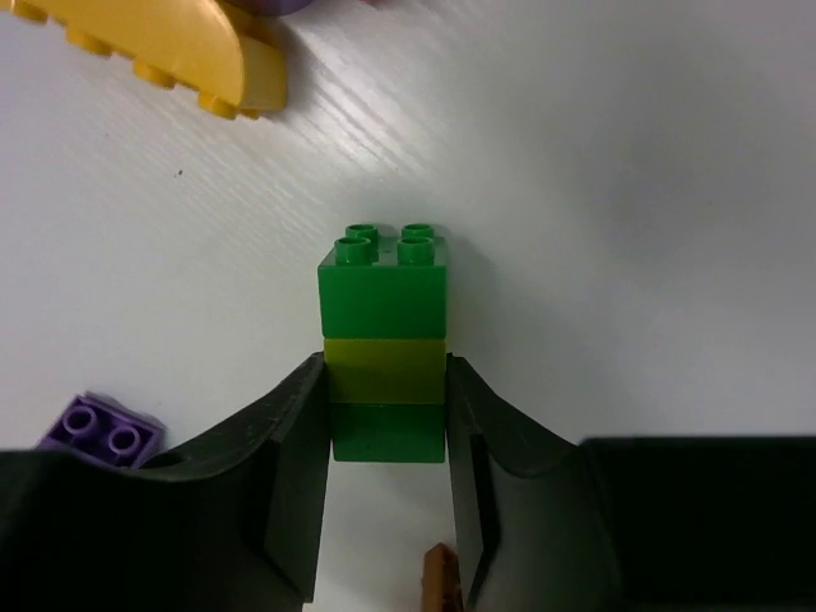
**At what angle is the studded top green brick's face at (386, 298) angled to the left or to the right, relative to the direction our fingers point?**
3 degrees left

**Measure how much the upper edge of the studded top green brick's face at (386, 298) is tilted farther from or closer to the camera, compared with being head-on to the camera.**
22 degrees closer

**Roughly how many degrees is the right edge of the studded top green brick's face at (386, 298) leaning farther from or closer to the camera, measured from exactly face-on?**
5 degrees closer

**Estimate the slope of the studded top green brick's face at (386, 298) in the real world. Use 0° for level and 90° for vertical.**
2 degrees

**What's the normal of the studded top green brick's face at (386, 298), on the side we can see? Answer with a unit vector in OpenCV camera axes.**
(-0.05, 0.38, -0.92)

